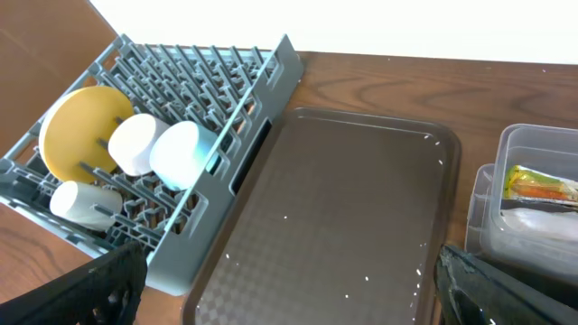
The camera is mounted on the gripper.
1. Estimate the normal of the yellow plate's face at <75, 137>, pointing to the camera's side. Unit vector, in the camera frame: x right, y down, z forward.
[0.92, 0.22, -0.32]
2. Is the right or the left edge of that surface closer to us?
the left edge
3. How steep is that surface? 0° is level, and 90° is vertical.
83°
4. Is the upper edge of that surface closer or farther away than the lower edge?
closer
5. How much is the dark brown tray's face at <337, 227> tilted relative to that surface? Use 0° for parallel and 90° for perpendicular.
83°
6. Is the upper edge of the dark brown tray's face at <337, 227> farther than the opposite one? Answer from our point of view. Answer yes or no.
yes
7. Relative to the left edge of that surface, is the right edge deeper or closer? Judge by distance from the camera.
closer
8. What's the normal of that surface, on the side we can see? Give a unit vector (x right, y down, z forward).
[-0.29, -0.51, -0.81]
